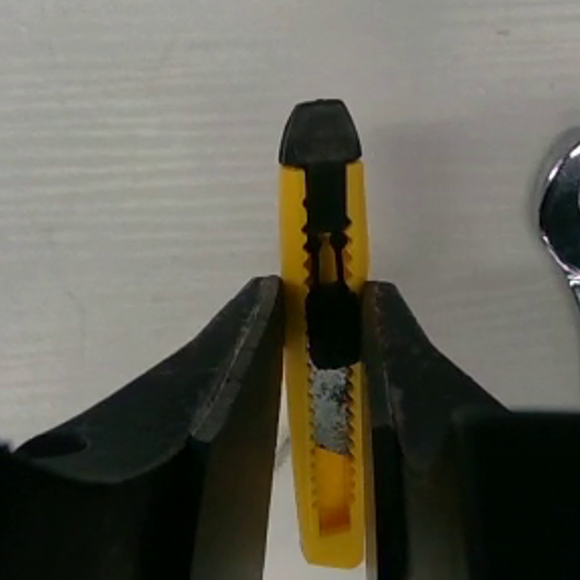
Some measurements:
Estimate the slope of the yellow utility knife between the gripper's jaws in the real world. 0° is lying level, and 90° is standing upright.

1°

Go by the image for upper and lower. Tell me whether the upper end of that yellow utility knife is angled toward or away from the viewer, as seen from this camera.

toward

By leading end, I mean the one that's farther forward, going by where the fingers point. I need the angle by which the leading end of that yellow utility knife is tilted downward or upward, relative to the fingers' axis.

up by 53°

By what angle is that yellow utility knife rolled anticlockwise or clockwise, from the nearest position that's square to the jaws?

anticlockwise by 1°

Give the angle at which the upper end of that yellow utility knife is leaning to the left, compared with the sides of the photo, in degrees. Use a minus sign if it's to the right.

1

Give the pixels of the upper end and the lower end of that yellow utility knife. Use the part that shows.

(322,100) and (328,567)

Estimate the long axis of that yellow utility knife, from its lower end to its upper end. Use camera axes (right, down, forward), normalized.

(-0.03, -0.95, -0.32)

